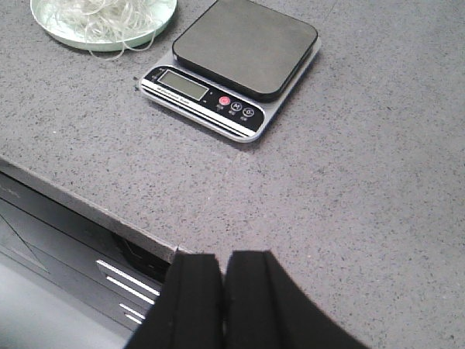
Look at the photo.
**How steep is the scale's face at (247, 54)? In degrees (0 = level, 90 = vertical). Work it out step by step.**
Normal (right, down, forward): (0.10, -0.55, -0.83)
Up: (0.11, -0.56, -0.82)
Result: 1°.

